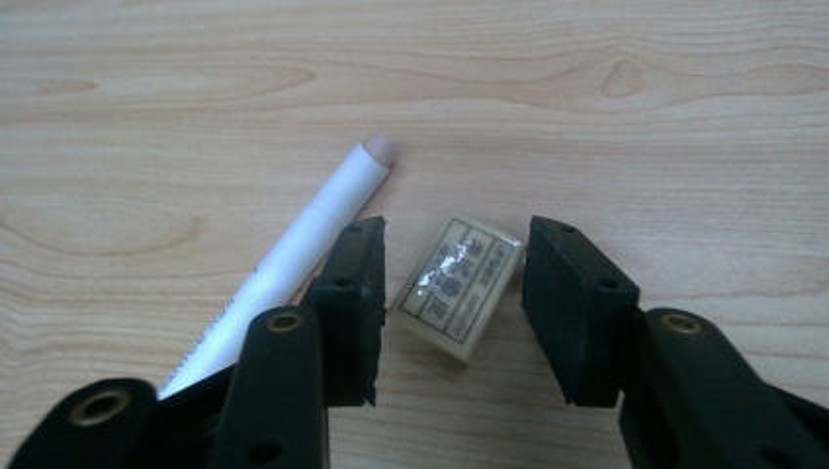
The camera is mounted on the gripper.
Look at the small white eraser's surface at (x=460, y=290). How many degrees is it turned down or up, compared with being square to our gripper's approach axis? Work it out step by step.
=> Normal (right, down, forward): (-0.11, -0.36, -0.93)
Fingers: (-0.01, -0.31, 0.95)
Result: 39 degrees up
